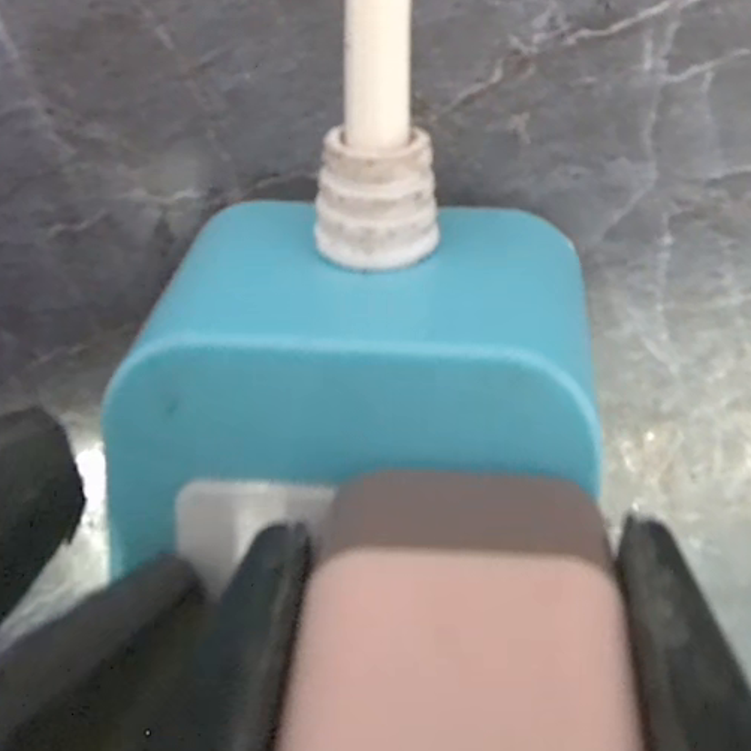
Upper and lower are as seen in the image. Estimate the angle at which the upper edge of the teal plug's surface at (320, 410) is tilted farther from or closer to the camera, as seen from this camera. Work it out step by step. Normal (right, down, forward): x=-0.13, y=0.42, z=-0.90
Result: 26 degrees closer
